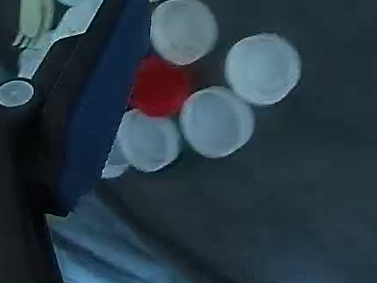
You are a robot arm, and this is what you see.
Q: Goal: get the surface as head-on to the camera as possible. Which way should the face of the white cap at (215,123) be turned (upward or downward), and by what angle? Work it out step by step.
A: Normal (right, down, forward): [-0.43, 0.38, -0.81]
Result: Turn it 23° up
